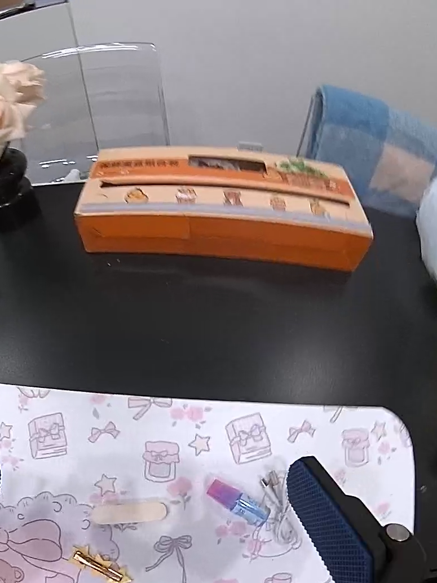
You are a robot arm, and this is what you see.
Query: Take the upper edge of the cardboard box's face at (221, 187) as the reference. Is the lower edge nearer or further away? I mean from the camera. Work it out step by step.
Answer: Normal (right, down, forward): x=0.10, y=-0.57, z=-0.81
Result: Nearer.
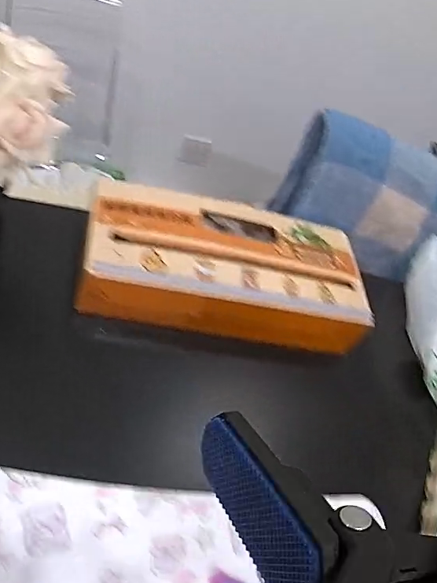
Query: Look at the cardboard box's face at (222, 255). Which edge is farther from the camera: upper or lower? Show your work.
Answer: Normal (right, down, forward): x=0.37, y=-0.57, z=-0.73
Result: Upper.
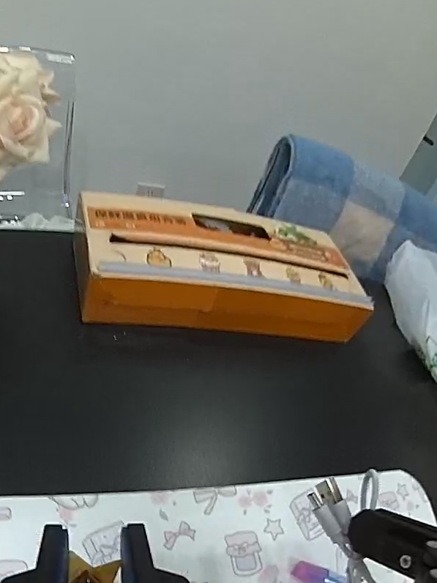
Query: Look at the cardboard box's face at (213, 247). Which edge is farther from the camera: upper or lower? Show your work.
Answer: Normal (right, down, forward): x=0.37, y=-0.69, z=-0.62
Result: Upper.
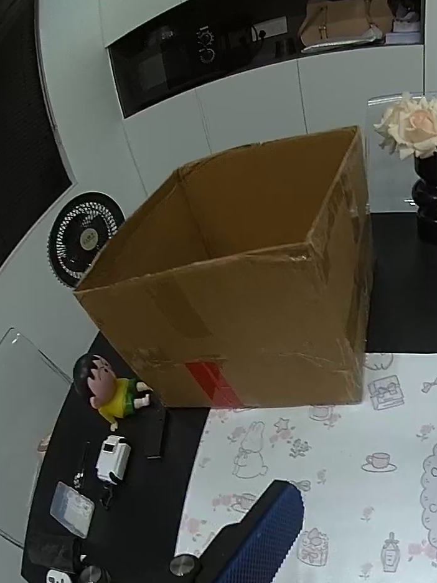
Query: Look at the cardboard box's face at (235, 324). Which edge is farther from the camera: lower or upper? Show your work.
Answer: Normal (right, down, forward): x=-0.31, y=0.69, z=-0.65
Result: Lower.
